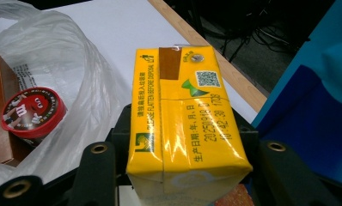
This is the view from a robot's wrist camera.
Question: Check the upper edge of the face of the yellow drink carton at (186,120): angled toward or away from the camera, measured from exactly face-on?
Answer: away from the camera

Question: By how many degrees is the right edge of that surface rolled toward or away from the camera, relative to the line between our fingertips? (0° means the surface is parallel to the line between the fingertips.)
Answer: toward the camera by 5°

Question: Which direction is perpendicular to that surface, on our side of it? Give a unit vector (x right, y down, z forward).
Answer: x=-0.02, y=-0.50, z=-0.87

